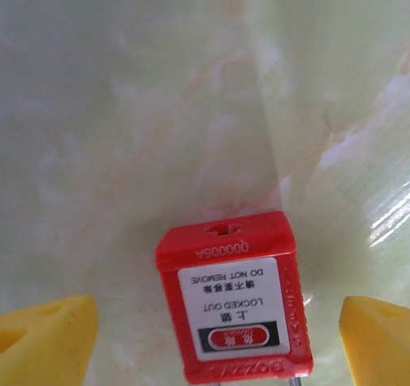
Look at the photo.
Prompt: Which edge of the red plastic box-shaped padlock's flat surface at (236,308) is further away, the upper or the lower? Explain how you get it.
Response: Normal (right, down, forward): x=-0.13, y=0.21, z=-0.97
Result: Lower.

